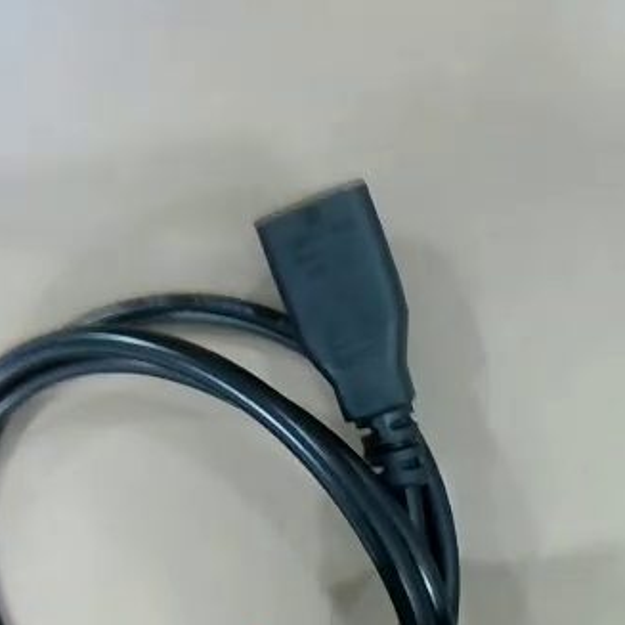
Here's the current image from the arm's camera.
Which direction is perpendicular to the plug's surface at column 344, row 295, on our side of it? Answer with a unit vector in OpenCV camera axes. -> [-0.10, -0.03, -1.00]
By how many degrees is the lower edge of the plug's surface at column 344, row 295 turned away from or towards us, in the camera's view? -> 3 deg towards
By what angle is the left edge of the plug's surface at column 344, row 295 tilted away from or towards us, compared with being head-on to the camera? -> 3 deg away
